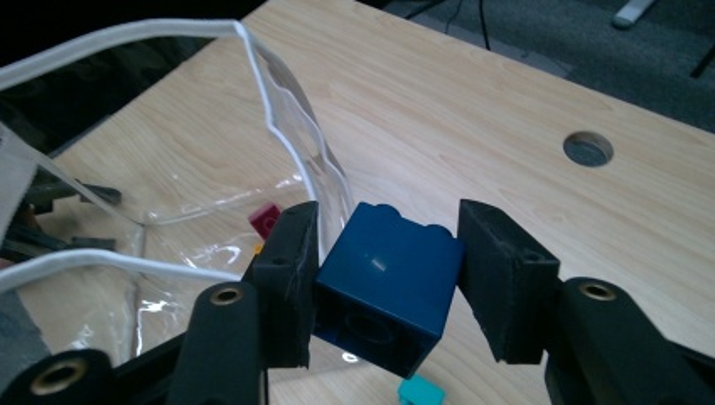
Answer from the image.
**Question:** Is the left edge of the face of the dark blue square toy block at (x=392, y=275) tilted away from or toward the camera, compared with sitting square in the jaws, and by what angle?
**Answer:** Toward the camera by 6°.

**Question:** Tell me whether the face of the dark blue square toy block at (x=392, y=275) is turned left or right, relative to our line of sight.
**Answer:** Right.

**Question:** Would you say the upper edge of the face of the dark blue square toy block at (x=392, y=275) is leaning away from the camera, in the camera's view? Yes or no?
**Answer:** Yes.

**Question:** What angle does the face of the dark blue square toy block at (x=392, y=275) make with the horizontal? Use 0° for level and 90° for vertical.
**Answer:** 19°.

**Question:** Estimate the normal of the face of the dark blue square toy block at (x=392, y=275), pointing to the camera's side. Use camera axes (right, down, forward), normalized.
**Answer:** [0.12, -0.68, -0.73]

